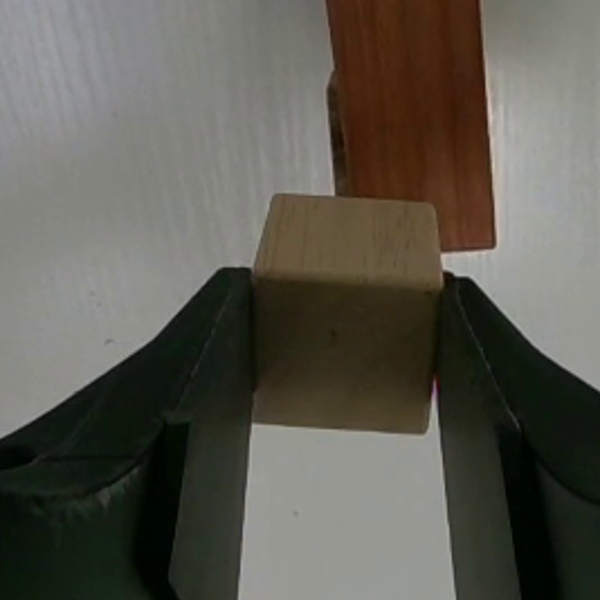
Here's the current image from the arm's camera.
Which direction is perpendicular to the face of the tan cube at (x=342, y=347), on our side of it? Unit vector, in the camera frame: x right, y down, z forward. [-0.08, 0.54, -0.84]
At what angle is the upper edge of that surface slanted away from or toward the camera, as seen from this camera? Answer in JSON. {"direction": "toward", "degrees": 36}
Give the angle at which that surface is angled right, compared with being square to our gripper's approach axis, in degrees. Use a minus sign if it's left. -2
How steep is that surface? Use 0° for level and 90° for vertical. 4 degrees
